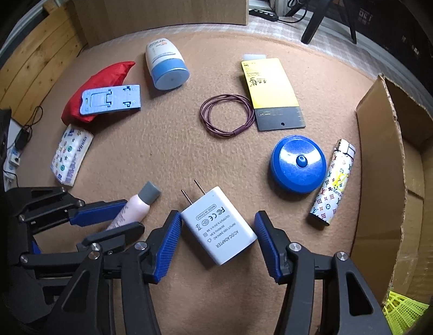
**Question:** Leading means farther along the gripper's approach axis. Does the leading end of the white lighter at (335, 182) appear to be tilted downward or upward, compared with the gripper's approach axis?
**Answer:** up

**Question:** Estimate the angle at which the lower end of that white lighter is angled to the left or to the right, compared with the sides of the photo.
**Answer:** left by 20°

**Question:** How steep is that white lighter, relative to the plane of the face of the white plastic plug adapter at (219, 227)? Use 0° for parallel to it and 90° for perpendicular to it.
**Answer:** 0°

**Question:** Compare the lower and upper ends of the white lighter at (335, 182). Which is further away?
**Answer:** upper

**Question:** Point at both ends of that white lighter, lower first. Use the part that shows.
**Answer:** (317, 222) and (347, 140)

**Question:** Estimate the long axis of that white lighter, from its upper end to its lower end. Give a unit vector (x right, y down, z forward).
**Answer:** (-0.57, 0.80, -0.19)

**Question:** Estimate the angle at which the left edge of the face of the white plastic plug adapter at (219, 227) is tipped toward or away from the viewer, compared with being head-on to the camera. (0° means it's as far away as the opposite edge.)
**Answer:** away by 5°

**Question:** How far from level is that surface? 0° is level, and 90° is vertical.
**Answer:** 1°

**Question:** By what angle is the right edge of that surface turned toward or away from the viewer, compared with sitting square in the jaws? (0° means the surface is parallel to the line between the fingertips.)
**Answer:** toward by 6°

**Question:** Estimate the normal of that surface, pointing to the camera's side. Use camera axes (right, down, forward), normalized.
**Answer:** (-0.11, -0.31, -0.94)

